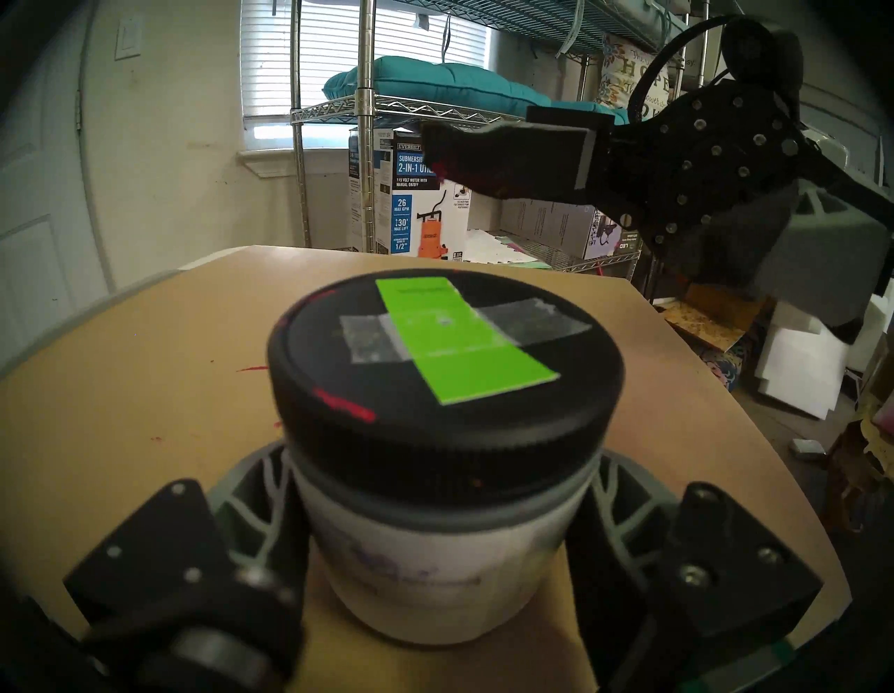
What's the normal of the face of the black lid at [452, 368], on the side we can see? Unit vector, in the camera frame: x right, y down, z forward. x=0.07, y=-0.83, z=-0.55
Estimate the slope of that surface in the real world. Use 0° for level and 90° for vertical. 4°
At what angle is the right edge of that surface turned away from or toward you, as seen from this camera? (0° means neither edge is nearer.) 8° away
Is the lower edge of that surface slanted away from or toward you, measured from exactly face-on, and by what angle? 53° toward
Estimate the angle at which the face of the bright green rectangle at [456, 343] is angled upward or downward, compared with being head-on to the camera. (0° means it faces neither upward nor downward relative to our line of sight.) 57° up
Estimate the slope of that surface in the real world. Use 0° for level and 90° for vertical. 3°
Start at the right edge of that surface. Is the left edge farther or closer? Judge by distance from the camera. Closer
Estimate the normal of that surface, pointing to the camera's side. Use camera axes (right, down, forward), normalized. x=0.07, y=-0.83, z=-0.55
